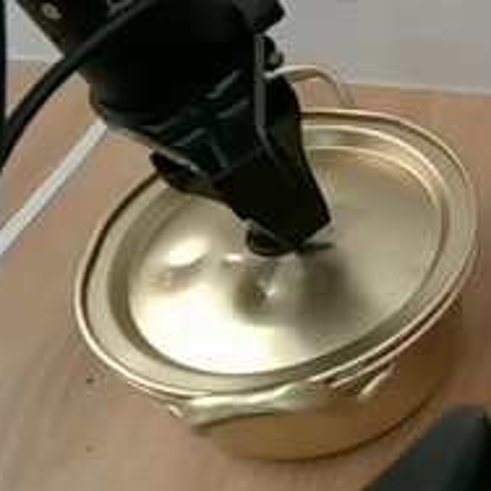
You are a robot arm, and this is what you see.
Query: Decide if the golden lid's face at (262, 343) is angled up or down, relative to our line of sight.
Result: Up
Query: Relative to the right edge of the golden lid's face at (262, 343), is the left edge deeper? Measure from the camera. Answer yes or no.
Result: Yes
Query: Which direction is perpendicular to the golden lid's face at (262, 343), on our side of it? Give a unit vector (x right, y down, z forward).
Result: [-0.31, -0.69, -0.66]
